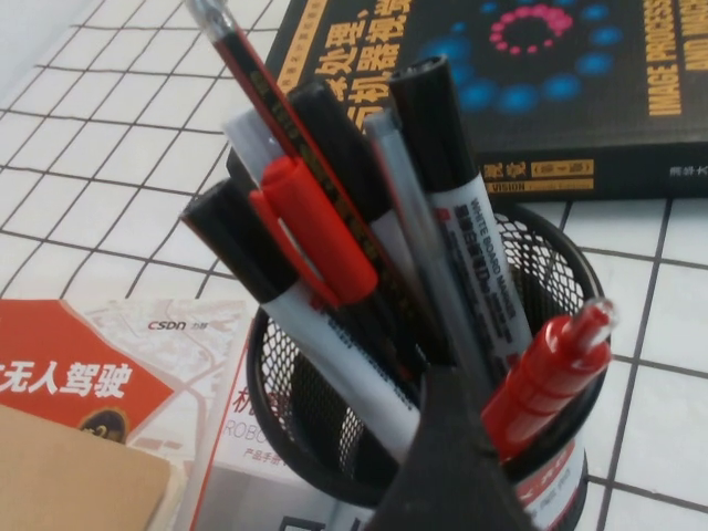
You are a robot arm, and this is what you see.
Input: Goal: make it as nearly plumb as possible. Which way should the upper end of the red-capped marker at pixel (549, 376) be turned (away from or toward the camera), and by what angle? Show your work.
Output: Ends: upper (612, 303); lower (488, 447)
Axis, lower to upper (right, down, forward): (0.20, -0.61, -0.76)
Up: (-0.27, -0.59, -0.76)
Result: turn it 3° toward the camera
